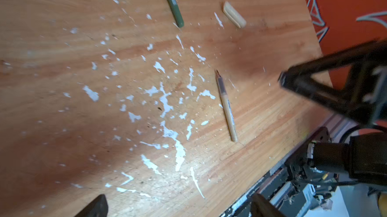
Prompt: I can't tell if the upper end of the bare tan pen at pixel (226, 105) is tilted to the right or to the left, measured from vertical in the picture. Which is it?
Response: Left.

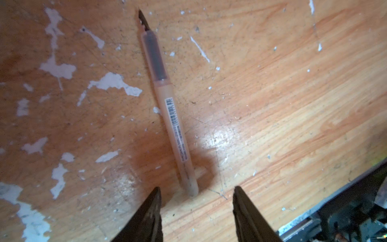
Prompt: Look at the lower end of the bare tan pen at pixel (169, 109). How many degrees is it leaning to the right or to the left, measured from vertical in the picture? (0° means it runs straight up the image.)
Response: Right by 15 degrees.

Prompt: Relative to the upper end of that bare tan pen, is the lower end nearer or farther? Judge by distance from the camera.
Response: Farther.

